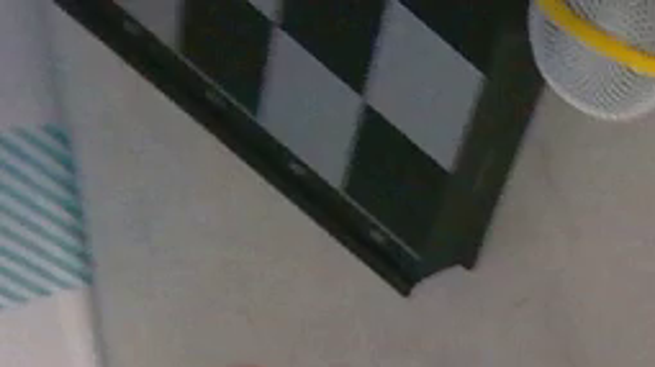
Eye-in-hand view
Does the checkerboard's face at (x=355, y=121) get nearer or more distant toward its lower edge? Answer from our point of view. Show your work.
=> Normal (right, down, forward): [-0.70, 0.26, -0.67]
Result: more distant
